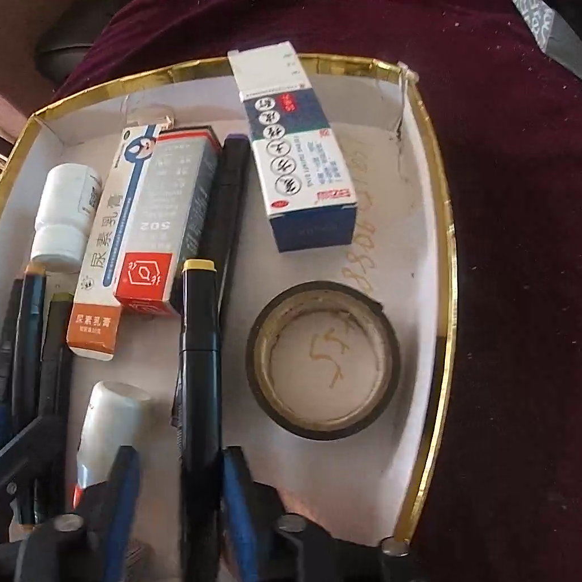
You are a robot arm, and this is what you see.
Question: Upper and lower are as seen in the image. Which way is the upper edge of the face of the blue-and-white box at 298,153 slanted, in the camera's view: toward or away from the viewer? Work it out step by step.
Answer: Normal (right, down, forward): (-0.11, -0.33, -0.94)
Result: Away.

